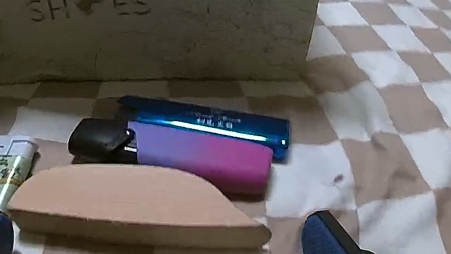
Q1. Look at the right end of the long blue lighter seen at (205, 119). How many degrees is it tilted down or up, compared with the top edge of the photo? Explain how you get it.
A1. Ends: right (292, 135); left (118, 104)
Result: 10 degrees down

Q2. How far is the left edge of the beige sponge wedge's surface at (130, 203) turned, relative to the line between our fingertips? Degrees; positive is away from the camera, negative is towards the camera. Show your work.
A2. Normal (right, down, forward): (0.07, -0.70, -0.71)
Line between the fingertips: (0.98, 0.00, 0.19)
Result: 4

